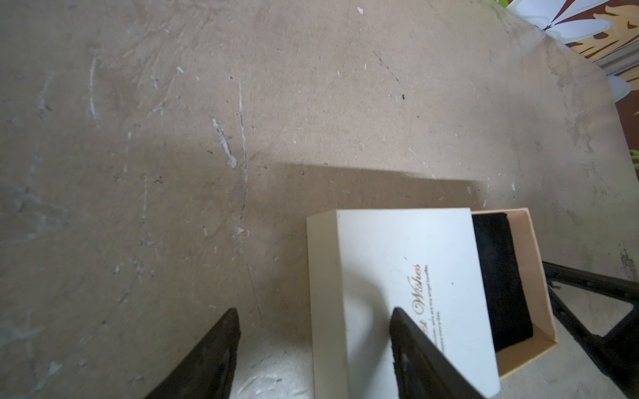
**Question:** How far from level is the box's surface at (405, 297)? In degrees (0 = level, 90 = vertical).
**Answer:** 0°

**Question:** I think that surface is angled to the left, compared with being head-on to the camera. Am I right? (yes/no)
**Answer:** No

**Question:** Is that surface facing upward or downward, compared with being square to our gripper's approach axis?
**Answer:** Upward

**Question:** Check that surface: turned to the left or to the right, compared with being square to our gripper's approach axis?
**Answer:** To the right

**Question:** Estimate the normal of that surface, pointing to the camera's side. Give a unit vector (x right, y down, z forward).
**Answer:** (0.41, -0.17, -0.90)

